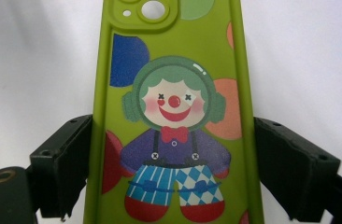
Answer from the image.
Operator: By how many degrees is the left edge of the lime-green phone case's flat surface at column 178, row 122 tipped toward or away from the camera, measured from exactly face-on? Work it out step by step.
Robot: Normal (right, down, forward): x=0.09, y=-0.26, z=-0.96
Result: toward the camera by 7°
